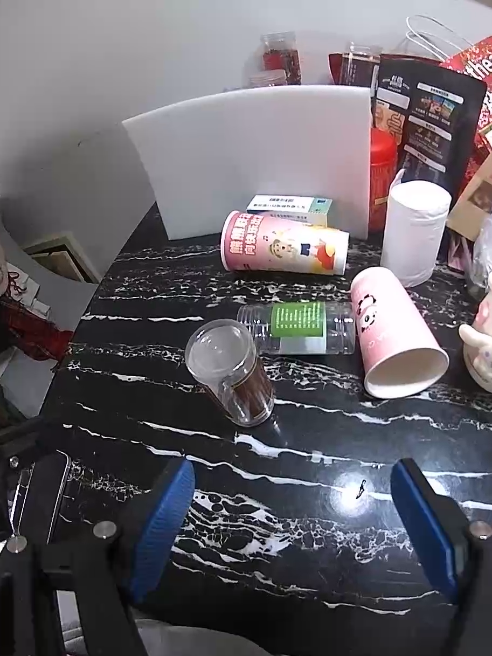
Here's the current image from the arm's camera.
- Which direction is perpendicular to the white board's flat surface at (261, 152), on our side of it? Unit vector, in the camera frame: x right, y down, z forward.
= x=-0.28, y=0.84, z=-0.46
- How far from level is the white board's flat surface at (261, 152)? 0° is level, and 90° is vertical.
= 86 degrees
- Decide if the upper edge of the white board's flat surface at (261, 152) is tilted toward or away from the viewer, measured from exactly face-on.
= Toward
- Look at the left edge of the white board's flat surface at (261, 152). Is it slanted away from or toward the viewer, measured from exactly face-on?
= Away
